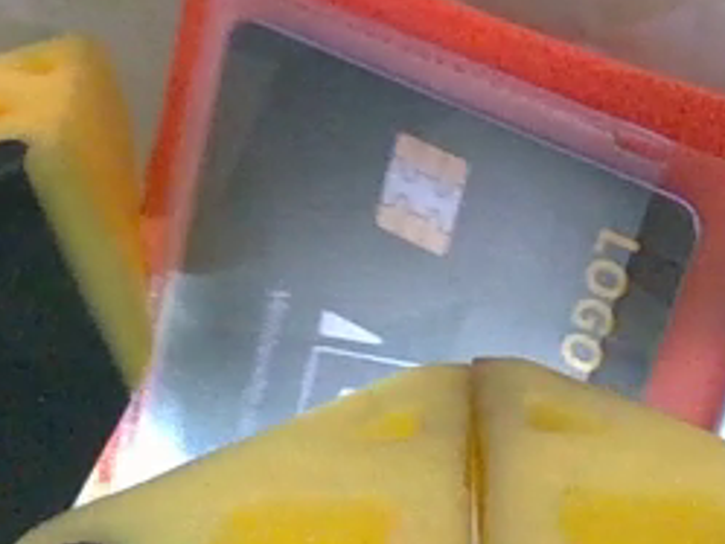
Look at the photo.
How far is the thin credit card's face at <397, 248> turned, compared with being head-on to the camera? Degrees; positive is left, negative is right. 30
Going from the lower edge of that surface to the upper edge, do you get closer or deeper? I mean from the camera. Closer.
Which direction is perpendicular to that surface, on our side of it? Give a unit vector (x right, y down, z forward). [-0.50, 0.35, -0.80]
